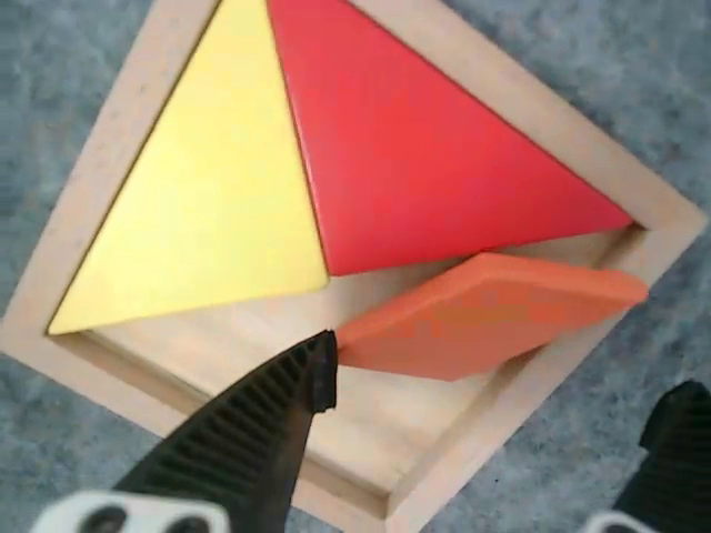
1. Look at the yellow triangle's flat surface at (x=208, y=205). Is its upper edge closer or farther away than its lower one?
closer
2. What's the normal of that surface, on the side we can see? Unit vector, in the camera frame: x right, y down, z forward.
(-0.04, 0.34, -0.94)
